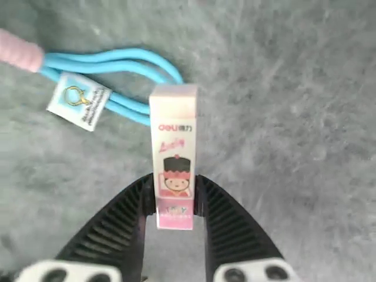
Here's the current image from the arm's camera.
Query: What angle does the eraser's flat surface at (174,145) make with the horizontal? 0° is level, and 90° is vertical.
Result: 3°.
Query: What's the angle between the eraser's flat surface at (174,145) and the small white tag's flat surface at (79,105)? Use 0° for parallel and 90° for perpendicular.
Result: 8°.
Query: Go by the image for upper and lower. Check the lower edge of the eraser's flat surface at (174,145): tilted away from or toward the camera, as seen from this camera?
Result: Away.
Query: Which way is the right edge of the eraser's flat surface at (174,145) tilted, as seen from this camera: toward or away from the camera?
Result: Toward.
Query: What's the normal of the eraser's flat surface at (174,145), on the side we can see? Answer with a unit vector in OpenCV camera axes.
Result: (-0.12, 0.48, -0.87)
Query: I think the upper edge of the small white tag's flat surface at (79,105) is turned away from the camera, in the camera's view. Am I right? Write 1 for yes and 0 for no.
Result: 0
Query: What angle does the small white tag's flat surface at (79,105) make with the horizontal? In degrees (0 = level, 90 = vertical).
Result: 6°.
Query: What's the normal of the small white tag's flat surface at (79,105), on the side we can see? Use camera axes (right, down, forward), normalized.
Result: (-0.06, 0.37, -0.93)
